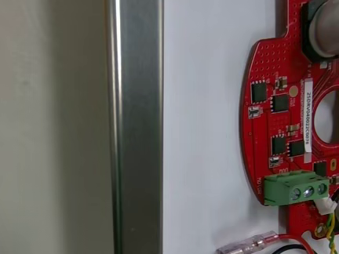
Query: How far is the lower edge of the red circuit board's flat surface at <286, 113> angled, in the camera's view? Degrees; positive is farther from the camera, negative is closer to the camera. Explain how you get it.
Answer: Normal (right, down, forward): x=0.42, y=-0.07, z=-0.91
Result: -4
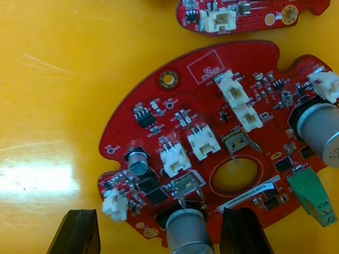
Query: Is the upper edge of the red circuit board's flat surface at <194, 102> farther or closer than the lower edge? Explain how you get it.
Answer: Normal (right, down, forward): x=0.17, y=0.54, z=-0.83
Result: Closer.
